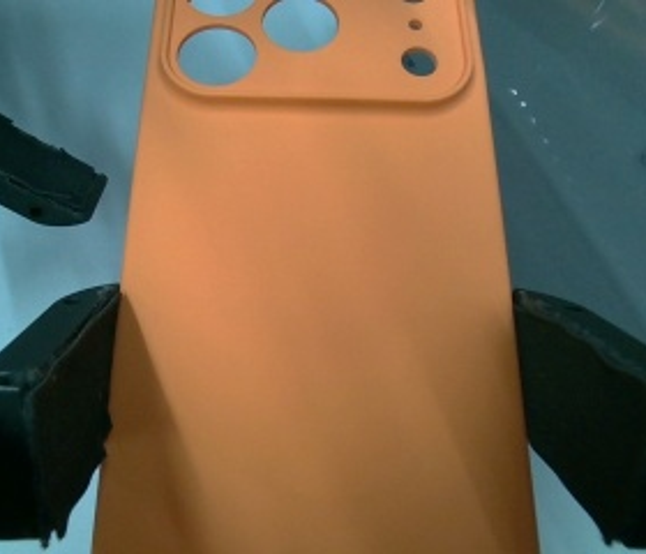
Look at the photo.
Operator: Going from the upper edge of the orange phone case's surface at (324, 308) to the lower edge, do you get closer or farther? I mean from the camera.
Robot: Closer.
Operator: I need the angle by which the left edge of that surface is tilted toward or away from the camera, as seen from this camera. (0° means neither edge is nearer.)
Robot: 6 degrees toward.
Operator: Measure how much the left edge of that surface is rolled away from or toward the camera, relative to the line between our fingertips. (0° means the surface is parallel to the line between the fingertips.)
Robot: 1 degree away.
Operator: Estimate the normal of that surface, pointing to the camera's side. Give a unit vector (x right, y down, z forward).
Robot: (0.11, -0.25, -0.96)
